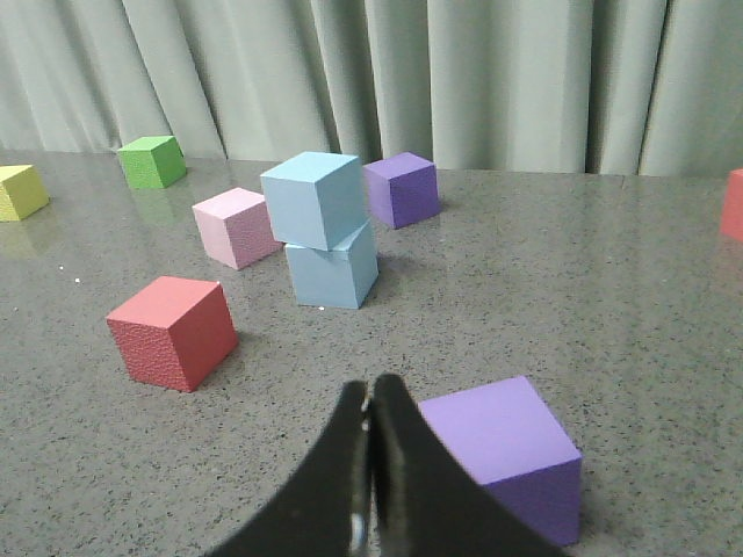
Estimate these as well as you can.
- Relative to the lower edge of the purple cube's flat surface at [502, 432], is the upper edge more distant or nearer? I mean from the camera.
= More distant
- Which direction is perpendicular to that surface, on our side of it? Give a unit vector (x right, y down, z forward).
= x=-0.13, y=-0.85, z=-0.52
